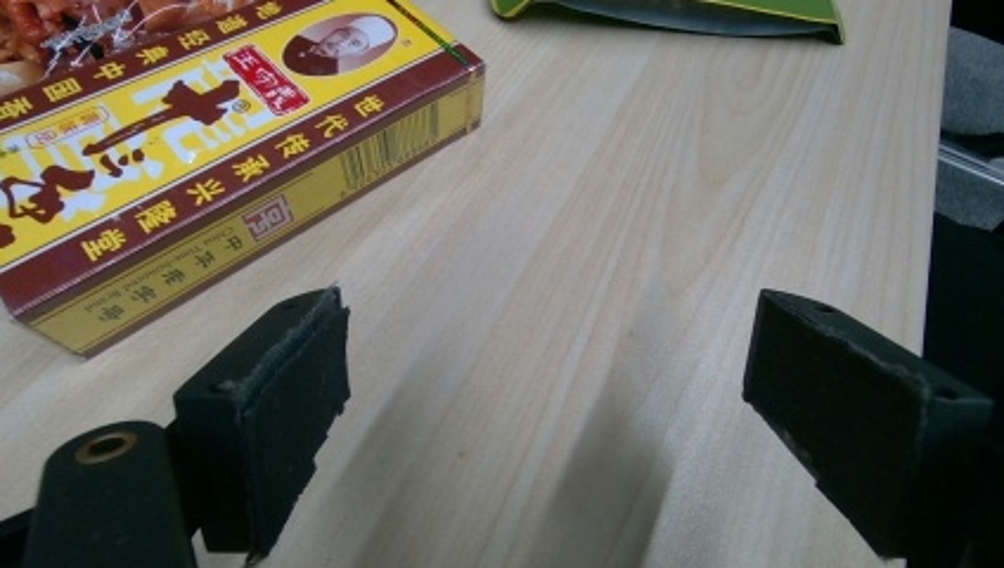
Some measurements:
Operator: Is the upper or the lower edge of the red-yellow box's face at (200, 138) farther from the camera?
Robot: The upper edge
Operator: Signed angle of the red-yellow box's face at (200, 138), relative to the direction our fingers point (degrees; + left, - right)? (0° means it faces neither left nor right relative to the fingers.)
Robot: -9
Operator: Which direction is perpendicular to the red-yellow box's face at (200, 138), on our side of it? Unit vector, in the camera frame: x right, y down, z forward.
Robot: x=0.11, y=-0.46, z=-0.88
